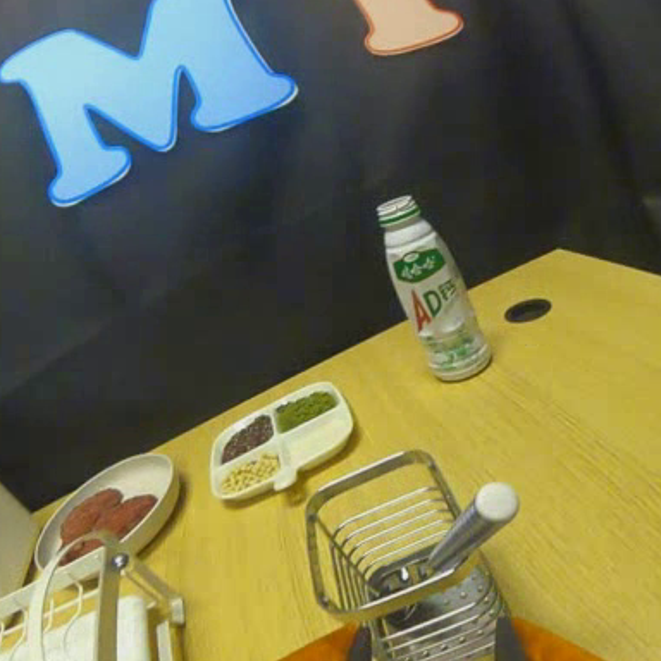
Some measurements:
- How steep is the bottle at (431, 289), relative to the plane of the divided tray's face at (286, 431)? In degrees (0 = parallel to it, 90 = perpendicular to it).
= 83 degrees.
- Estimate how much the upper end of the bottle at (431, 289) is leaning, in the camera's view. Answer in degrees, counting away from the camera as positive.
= -14
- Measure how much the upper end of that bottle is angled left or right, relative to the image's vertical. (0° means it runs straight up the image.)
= Left by 24 degrees.
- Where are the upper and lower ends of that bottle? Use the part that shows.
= (391, 200) and (470, 378)
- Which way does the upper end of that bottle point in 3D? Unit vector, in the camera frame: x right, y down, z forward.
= [-0.41, -0.88, -0.24]
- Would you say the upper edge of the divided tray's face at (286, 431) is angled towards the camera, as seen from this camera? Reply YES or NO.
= NO
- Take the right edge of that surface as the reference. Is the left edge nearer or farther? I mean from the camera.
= Farther.
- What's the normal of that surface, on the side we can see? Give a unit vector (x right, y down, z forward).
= [-0.43, -0.84, -0.34]
